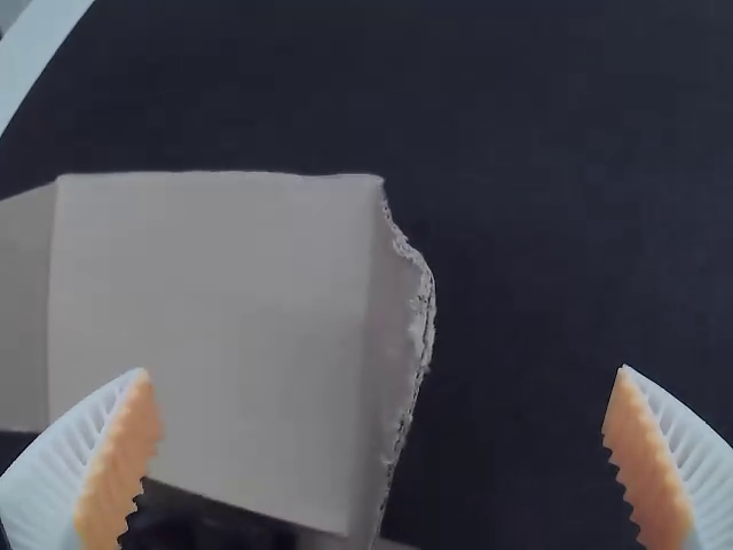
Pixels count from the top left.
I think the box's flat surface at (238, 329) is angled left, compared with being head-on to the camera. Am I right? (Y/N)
Y

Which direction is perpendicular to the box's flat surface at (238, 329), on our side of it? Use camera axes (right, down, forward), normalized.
[-0.33, -0.01, -0.95]

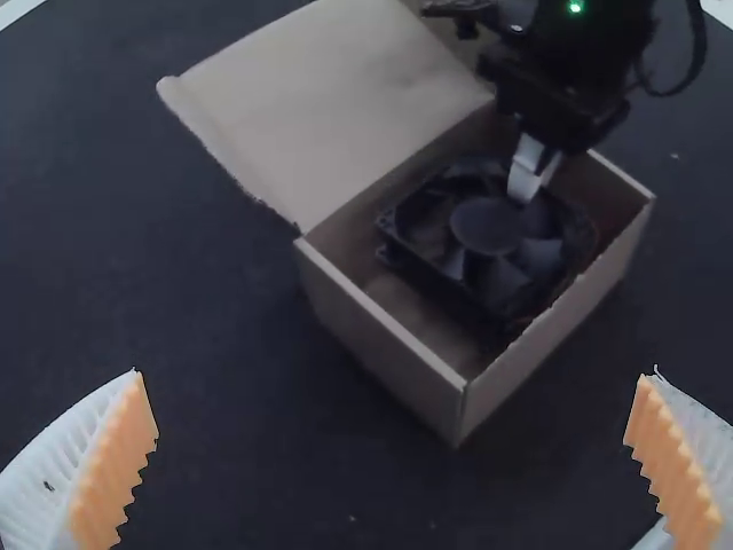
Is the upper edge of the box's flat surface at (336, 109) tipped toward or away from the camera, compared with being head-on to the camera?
away from the camera

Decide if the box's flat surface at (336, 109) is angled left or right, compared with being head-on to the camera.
right

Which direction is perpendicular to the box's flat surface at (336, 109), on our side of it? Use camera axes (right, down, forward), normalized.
[0.20, -0.22, -0.96]

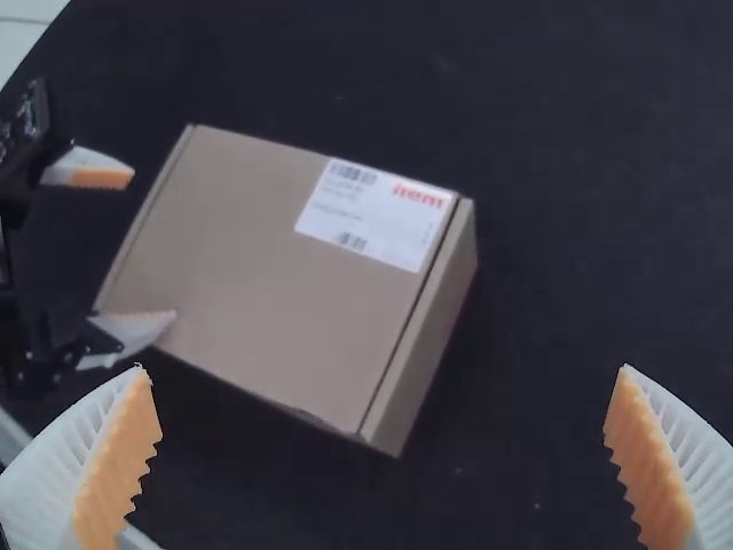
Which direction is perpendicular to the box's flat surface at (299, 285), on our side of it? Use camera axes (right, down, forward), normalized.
[-0.21, -0.36, -0.91]

